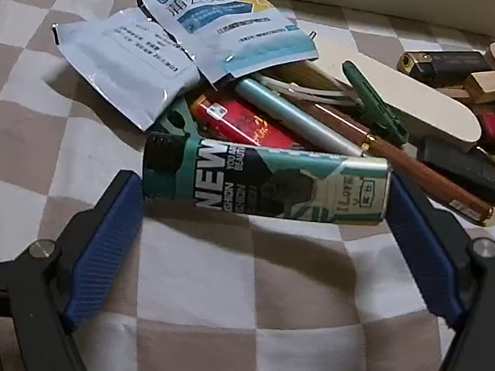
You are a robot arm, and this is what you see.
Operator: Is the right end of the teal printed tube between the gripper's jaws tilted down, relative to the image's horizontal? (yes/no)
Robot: Yes
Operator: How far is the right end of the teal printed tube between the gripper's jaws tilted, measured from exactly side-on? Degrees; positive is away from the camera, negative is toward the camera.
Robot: -4
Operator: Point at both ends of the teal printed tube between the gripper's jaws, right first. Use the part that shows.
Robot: <387, 199> and <142, 159>
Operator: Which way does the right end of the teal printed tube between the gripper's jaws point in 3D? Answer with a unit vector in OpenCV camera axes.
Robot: [0.98, 0.17, -0.11]
